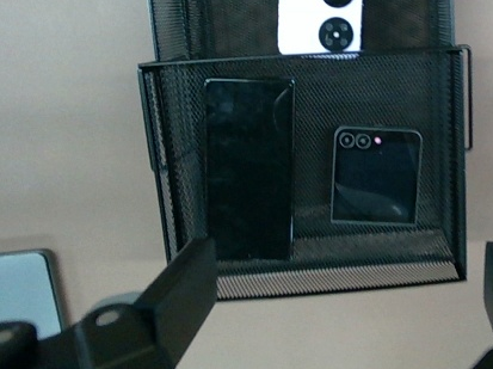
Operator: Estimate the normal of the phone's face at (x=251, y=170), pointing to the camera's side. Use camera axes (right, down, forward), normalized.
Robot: (-0.23, 0.34, -0.91)
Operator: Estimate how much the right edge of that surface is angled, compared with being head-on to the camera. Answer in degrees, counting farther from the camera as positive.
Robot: -14
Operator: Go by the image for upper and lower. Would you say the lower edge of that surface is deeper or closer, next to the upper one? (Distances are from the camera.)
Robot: Deeper.
